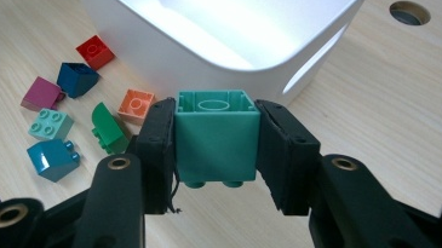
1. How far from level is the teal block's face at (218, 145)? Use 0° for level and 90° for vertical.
46 degrees
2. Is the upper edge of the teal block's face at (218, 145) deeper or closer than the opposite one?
closer
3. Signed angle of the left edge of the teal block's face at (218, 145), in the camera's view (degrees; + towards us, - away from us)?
7
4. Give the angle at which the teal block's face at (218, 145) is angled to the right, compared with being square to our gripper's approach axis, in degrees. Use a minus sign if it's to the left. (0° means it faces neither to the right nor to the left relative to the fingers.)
1
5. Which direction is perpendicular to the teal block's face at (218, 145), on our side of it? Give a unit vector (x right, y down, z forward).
x=0.12, y=0.34, z=-0.93
